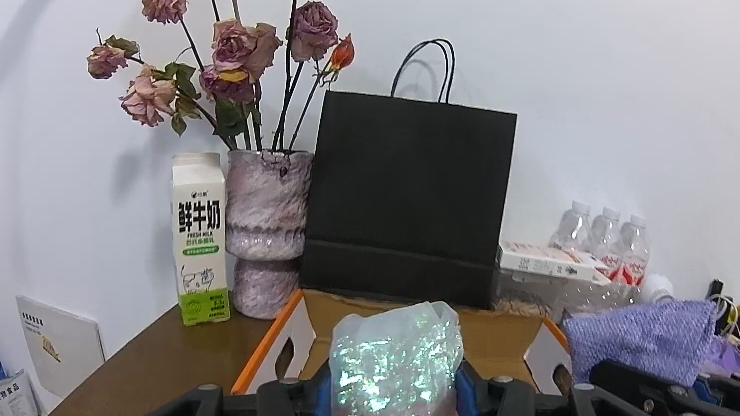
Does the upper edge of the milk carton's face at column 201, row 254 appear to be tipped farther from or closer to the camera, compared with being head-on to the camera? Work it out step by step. Normal (right, down, forward): (0.53, 0.17, -0.83)
Result: Closer.
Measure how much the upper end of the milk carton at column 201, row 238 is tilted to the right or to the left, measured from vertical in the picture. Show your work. Ends: upper column 203, row 152; lower column 205, row 323
Result: 1 degree left.
